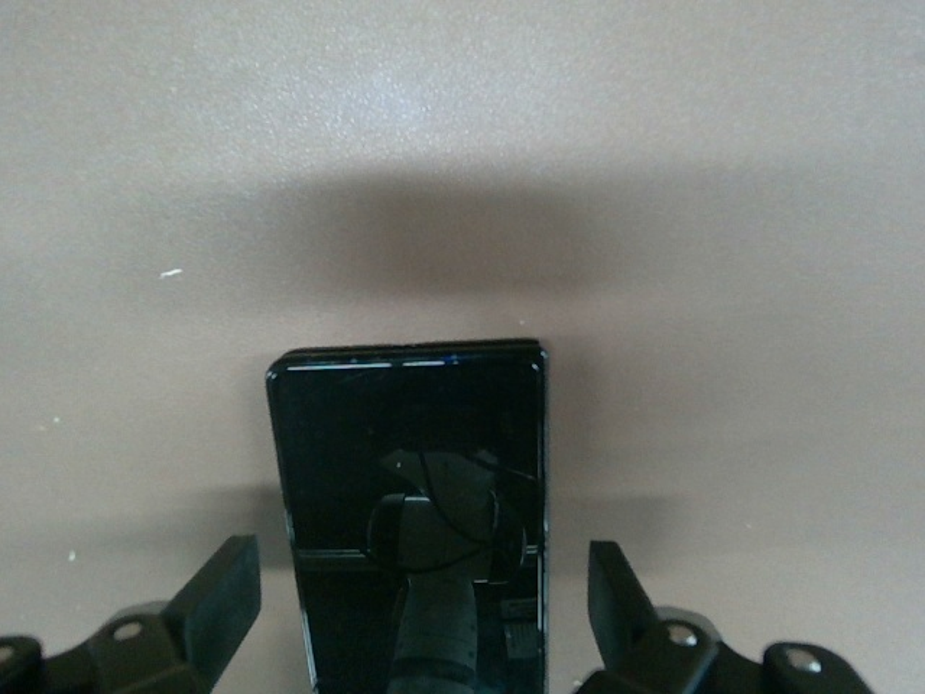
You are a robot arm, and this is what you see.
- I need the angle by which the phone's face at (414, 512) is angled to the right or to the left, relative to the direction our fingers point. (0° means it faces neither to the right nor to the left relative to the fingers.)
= 0 degrees.
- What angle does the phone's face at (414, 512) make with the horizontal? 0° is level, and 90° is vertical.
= 3 degrees.
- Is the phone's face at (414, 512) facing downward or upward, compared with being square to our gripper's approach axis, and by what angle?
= Downward by 8 degrees.
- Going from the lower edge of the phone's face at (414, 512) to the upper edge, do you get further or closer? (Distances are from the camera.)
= Closer.
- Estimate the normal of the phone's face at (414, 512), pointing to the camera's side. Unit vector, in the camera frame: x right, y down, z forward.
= [0.00, 0.25, -0.97]
